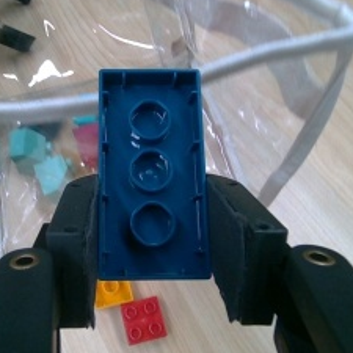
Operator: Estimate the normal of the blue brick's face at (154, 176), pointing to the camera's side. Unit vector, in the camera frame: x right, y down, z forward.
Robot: (0.12, -0.21, -0.97)
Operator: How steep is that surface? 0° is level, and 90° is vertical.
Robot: 12 degrees
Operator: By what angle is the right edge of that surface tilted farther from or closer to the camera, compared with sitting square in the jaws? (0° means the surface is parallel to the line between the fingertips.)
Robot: closer to the camera by 2 degrees
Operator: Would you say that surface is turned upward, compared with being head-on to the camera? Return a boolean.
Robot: true
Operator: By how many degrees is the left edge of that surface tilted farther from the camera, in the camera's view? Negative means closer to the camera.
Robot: -3
